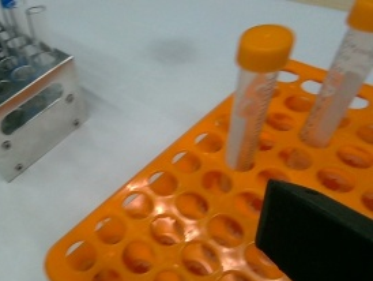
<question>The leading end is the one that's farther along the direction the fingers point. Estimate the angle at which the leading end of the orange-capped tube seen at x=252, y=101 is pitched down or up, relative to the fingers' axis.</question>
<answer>Down by 56 degrees.</answer>
